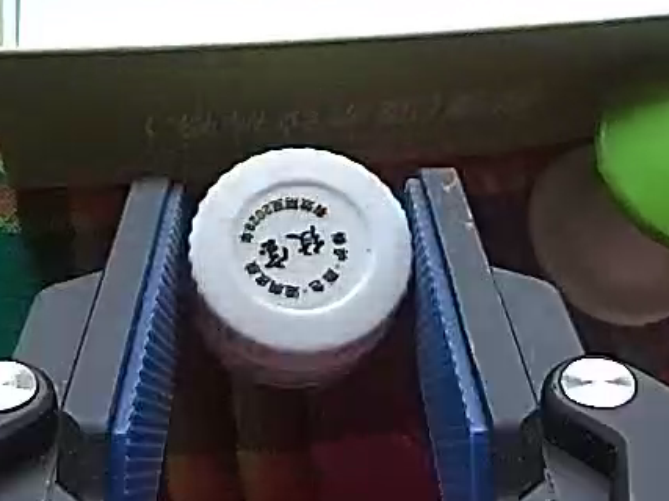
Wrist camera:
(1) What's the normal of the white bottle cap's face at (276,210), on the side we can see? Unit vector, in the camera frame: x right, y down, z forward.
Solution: [0.14, -0.31, -0.94]
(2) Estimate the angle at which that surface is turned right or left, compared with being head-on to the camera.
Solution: right by 5°
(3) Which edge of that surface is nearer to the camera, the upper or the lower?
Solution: the lower edge
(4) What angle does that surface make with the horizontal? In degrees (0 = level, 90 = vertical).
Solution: 6°
